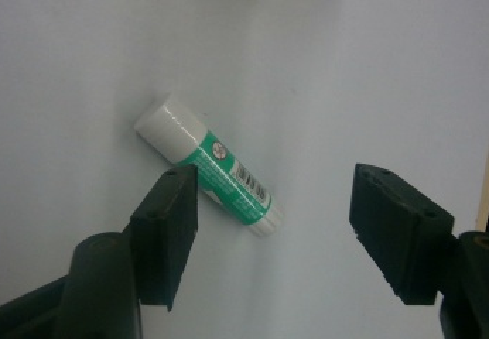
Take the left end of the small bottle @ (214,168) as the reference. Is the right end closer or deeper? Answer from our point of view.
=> Deeper.
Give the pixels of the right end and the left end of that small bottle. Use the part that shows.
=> (276,228) and (150,106)
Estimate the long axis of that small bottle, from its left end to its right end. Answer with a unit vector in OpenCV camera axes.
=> [0.63, 0.65, 0.42]
